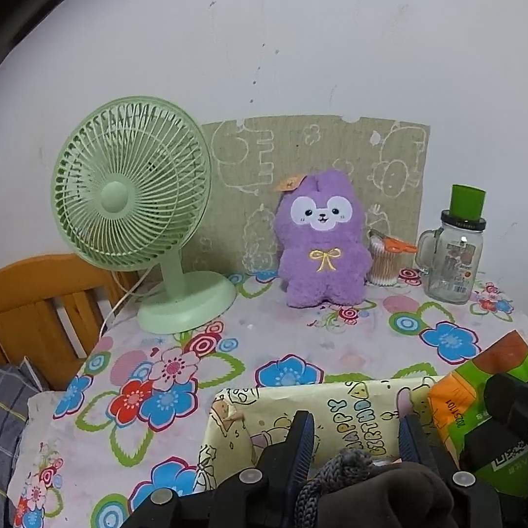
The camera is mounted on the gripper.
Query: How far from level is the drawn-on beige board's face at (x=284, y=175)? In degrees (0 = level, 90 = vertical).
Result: 89 deg
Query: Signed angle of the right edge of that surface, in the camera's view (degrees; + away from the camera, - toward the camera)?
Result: -3
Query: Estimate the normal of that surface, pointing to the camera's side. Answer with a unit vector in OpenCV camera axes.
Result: x=-0.11, y=0.37, z=-0.92
